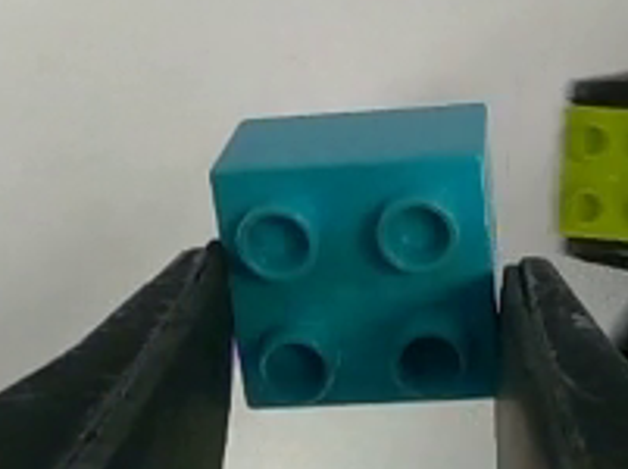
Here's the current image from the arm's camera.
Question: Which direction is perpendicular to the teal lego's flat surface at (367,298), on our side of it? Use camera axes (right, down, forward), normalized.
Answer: x=-0.10, y=0.38, z=-0.92

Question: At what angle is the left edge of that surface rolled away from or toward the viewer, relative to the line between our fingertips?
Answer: away from the viewer by 2°

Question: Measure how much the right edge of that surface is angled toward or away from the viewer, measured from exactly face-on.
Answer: toward the viewer by 3°

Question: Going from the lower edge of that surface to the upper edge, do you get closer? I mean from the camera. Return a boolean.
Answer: true

